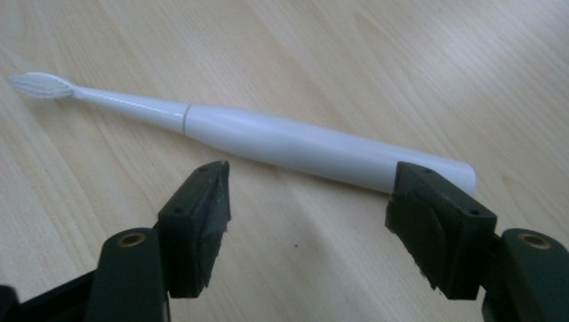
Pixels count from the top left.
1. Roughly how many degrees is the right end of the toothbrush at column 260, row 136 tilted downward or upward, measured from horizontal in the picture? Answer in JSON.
{"direction": "down", "degrees": 13}
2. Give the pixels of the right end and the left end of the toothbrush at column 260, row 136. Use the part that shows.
column 475, row 187 and column 10, row 77
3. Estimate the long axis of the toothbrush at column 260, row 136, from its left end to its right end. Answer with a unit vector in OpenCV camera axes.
x=0.97, y=0.23, z=0.01
